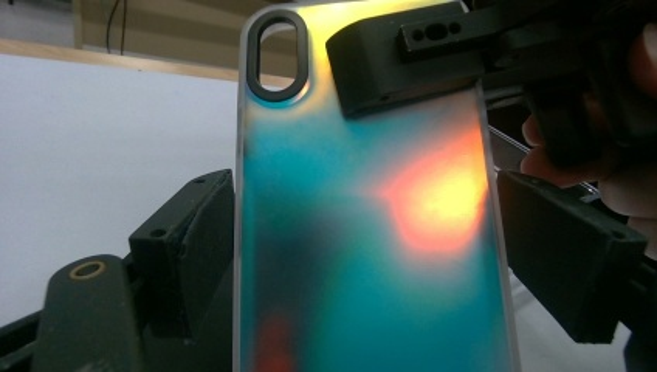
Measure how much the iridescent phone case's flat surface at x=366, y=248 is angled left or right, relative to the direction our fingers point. 3 degrees left
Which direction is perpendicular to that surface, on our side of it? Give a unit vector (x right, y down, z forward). x=-0.04, y=-0.14, z=-0.99
